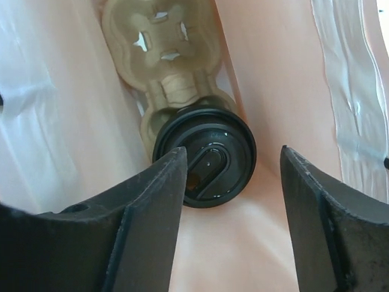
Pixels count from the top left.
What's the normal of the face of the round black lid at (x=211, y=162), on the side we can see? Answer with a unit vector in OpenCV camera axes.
(0.18, 0.28, -0.94)

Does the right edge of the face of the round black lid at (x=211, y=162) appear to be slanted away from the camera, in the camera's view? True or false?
true

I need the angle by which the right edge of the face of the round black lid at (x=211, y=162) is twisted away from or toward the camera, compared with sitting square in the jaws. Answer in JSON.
{"direction": "away", "degrees": 18}

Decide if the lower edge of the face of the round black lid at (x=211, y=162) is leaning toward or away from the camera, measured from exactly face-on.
away

